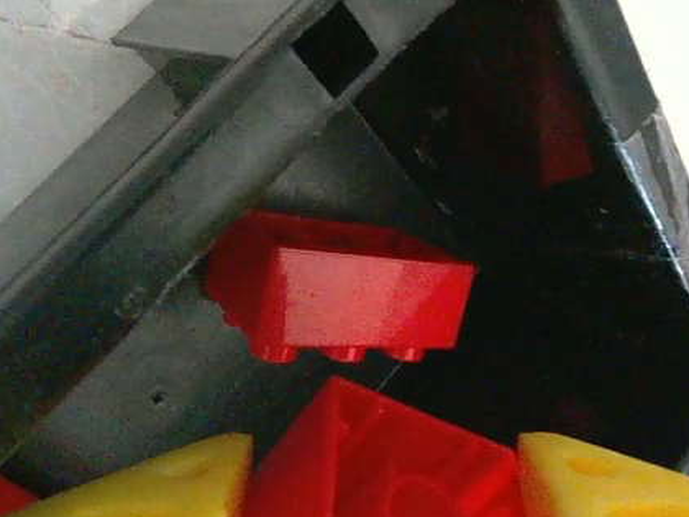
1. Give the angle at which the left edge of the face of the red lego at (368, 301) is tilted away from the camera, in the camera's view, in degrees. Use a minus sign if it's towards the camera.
-34
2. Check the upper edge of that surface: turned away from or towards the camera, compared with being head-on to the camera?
towards the camera
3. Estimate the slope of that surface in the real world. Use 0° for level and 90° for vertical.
6 degrees
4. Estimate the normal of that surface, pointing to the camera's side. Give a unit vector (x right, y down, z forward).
[0.51, 0.21, -0.83]
